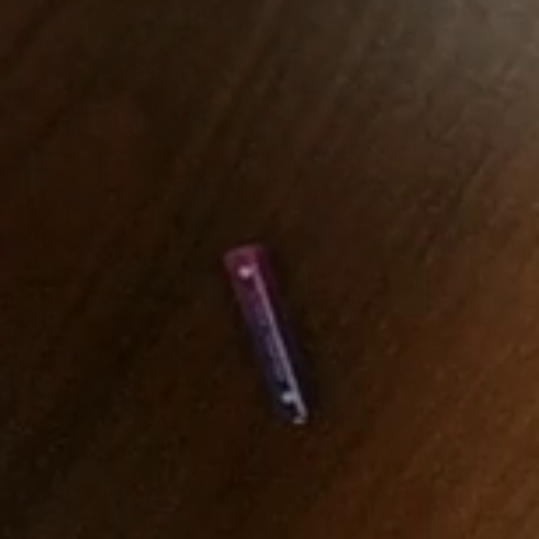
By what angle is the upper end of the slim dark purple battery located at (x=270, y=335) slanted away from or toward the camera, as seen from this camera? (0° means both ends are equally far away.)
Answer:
0 degrees
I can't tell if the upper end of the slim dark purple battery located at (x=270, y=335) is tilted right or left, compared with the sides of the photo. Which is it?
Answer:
left
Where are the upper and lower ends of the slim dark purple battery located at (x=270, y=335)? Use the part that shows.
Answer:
(x=241, y=247) and (x=299, y=423)
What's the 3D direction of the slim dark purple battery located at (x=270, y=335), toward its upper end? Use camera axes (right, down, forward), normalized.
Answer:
(-0.30, -0.95, 0.06)
